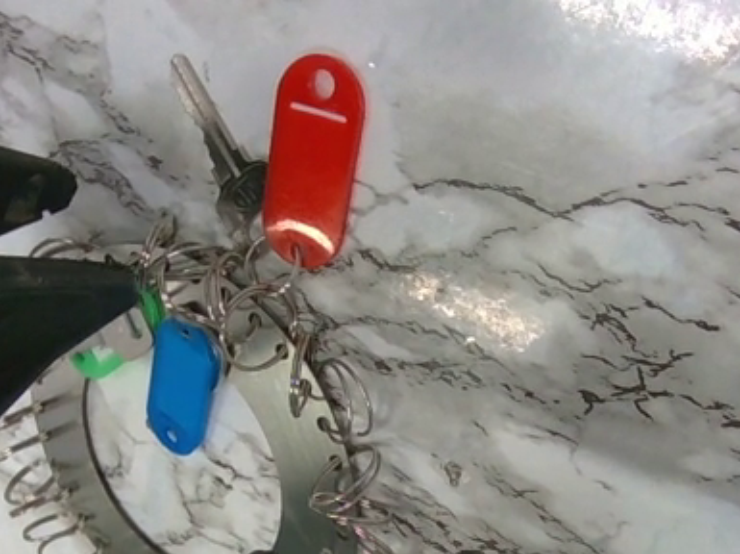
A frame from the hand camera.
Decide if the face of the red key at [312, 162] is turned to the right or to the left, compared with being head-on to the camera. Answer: to the left
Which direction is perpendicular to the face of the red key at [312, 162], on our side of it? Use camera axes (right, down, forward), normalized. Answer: x=-0.39, y=0.18, z=-0.90
